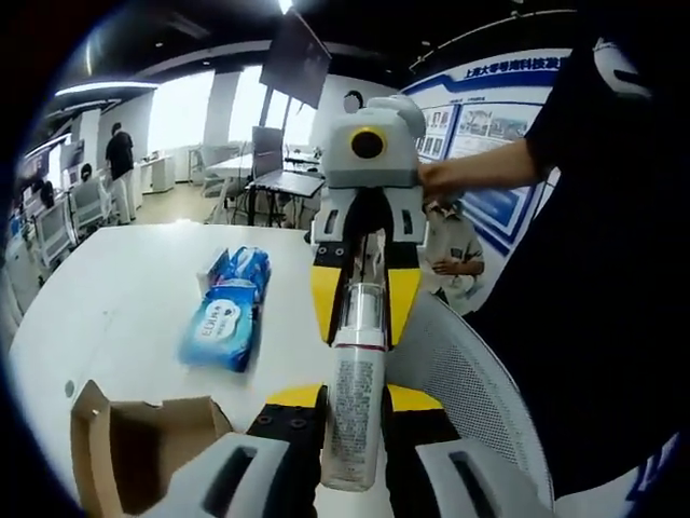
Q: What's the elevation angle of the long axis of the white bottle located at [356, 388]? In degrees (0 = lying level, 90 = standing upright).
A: 18 degrees
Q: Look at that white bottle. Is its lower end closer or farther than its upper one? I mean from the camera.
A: Closer
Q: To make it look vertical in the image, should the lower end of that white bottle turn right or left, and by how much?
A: Turn it right by 5 degrees
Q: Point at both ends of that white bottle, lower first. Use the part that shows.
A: [346, 490] and [365, 283]
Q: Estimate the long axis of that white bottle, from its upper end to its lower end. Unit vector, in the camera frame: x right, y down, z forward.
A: [-0.12, 0.74, -0.67]
